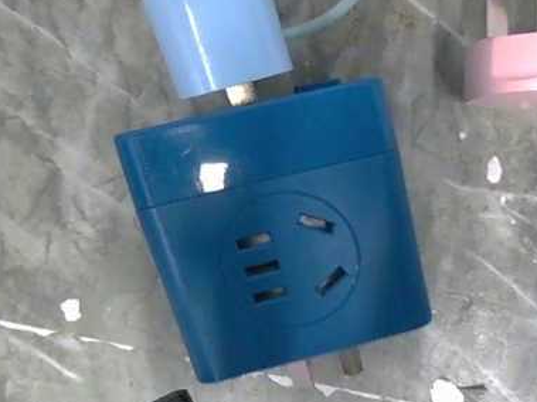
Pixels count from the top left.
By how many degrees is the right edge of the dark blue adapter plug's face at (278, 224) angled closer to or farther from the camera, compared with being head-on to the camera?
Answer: 0°.
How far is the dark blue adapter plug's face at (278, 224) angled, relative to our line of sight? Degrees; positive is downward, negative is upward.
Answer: 4
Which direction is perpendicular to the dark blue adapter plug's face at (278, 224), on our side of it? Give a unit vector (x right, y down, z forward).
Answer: x=-0.01, y=0.04, z=-1.00
